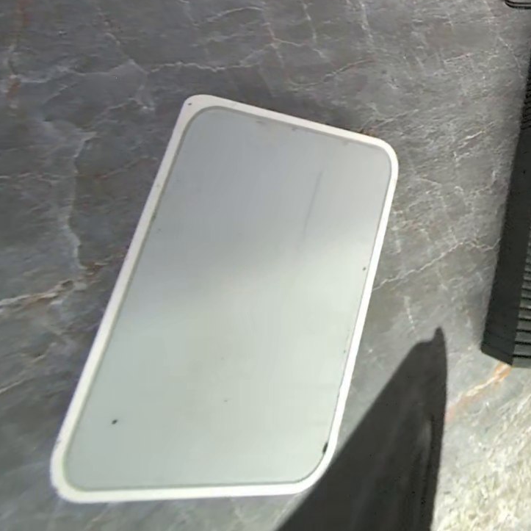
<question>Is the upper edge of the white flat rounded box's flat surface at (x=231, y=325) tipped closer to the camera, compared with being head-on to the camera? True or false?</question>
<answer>true</answer>
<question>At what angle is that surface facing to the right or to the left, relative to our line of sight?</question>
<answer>0 deg</answer>
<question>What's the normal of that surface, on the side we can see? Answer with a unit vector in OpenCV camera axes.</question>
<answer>(0.03, 0.07, -1.00)</answer>
